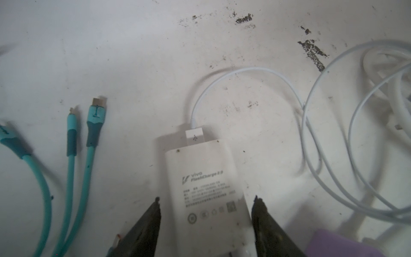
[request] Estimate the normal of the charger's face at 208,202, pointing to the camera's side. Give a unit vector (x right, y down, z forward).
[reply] [0.06, -0.33, -0.94]
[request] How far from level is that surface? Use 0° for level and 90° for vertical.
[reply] 2°
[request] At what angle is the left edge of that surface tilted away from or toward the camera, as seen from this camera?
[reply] 5° toward
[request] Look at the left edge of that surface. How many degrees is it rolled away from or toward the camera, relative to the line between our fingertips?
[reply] 3° toward
